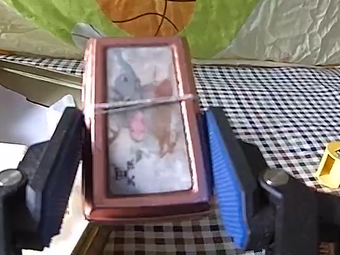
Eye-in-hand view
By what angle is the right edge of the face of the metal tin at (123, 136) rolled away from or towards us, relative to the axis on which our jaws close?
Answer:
Away by 4 degrees.
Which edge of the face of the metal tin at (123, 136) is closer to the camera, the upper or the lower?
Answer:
Lower.
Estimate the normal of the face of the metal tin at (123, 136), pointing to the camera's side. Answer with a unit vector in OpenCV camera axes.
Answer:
[0.15, -0.36, -0.92]
